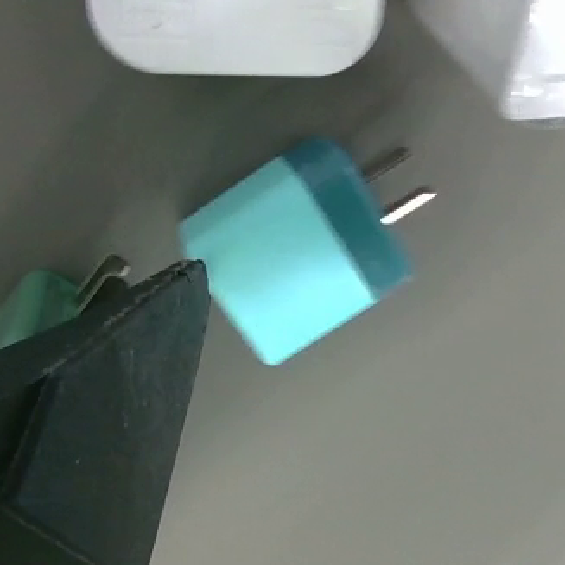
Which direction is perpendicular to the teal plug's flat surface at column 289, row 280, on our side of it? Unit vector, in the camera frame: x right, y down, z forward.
[0.13, 0.44, -0.89]

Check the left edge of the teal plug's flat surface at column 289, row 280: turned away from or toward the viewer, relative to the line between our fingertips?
Toward the viewer.

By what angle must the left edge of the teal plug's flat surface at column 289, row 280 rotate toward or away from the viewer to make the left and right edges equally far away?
Turn it away from the viewer by 9°.

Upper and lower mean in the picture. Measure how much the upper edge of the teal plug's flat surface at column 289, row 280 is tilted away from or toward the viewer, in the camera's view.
Toward the viewer by 27°.

